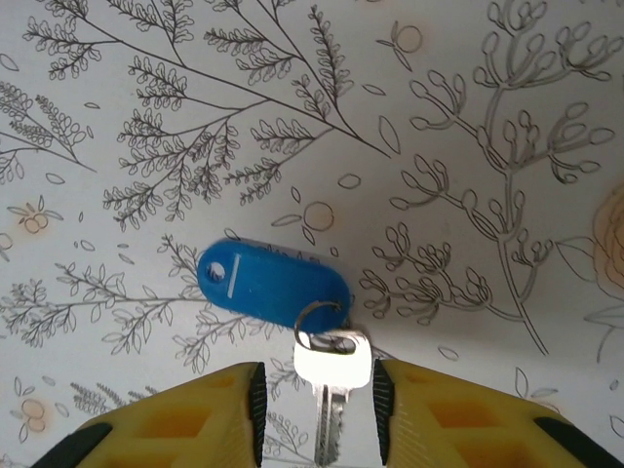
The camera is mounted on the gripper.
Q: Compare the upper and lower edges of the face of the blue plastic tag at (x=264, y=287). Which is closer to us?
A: The upper edge
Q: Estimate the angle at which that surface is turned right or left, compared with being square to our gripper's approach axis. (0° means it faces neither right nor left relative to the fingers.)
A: Left by 9°
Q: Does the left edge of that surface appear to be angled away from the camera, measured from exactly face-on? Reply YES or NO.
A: YES
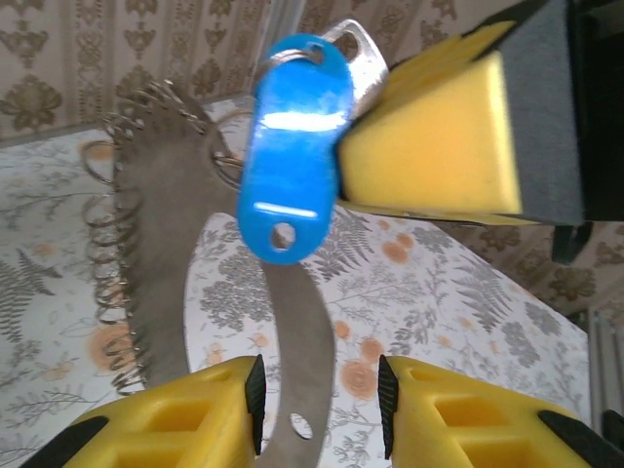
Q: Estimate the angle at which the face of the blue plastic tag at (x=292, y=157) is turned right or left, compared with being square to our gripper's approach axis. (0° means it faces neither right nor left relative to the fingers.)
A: Right by 21°
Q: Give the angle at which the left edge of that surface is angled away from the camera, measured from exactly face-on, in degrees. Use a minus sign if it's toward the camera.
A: -16
